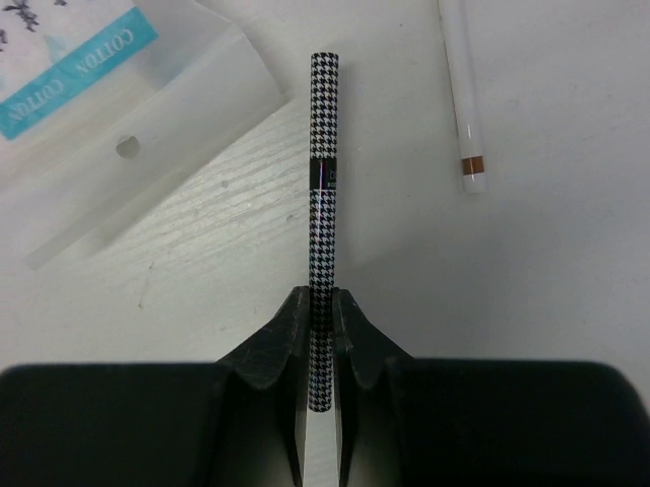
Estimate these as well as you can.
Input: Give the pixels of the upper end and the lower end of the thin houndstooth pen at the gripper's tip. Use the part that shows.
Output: <325, 53> and <319, 411>
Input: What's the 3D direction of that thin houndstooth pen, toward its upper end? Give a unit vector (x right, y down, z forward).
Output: x=0.02, y=-0.99, z=-0.11
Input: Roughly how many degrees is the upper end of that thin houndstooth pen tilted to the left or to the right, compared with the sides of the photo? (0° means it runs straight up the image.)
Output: 1 deg right
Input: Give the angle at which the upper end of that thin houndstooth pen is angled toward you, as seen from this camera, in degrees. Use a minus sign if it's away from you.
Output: 6
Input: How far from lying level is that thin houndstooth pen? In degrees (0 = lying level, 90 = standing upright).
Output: 1 deg
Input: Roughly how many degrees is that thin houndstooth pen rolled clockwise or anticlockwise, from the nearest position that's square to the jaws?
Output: 2 deg clockwise
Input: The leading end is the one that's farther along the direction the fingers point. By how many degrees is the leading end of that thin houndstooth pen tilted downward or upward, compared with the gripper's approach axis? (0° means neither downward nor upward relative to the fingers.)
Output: 47 deg up
